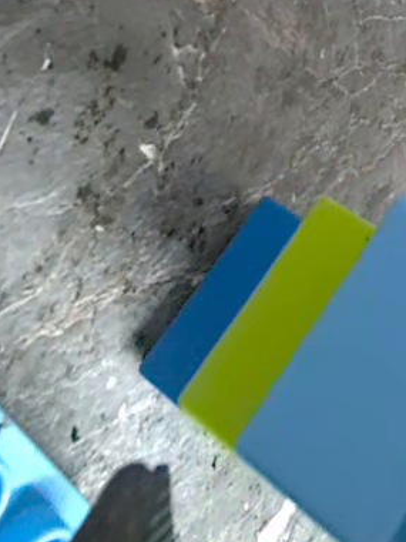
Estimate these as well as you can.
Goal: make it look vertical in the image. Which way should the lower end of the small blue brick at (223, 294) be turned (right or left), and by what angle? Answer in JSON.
{"turn": "right", "degrees": 35}

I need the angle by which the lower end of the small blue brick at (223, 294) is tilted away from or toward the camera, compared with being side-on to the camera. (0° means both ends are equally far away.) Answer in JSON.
{"direction": "toward", "degrees": 8}

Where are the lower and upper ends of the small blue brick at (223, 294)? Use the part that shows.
(156, 389) and (285, 205)

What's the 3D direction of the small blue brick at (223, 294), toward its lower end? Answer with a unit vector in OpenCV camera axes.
x=-0.61, y=0.78, z=-0.14

